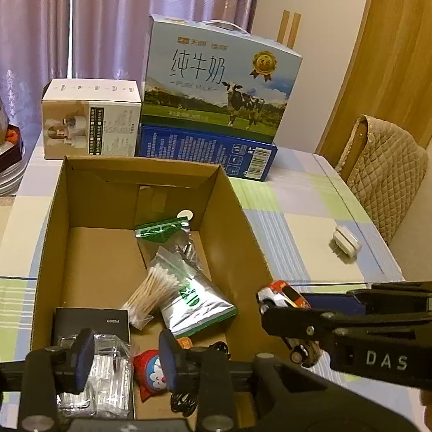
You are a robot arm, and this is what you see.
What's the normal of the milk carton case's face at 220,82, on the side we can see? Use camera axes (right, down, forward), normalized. x=0.20, y=0.67, z=-0.71
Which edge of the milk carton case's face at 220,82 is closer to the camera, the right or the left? left
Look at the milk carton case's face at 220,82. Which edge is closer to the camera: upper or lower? upper
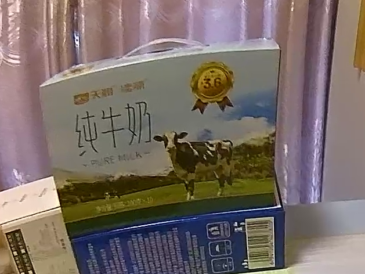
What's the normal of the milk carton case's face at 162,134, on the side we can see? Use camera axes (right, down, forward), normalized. x=-0.08, y=0.28, z=-0.96
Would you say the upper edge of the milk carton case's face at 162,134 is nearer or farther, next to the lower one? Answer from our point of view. nearer
